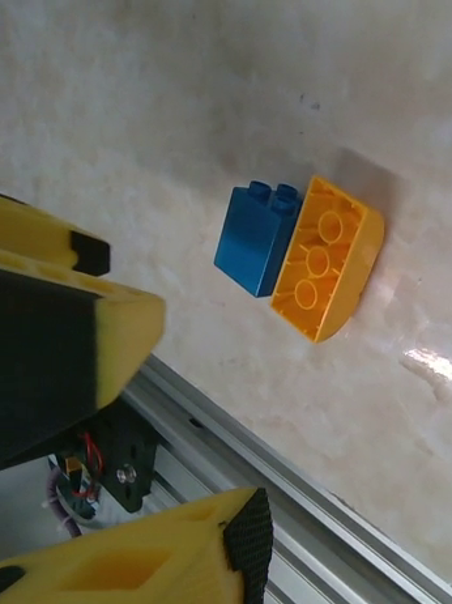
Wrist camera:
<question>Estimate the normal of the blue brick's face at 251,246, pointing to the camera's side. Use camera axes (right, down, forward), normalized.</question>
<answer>[-0.77, 0.12, -0.63]</answer>
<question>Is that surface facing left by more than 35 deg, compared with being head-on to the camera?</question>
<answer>Yes.</answer>
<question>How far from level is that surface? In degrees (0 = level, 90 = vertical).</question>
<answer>2 deg.</answer>
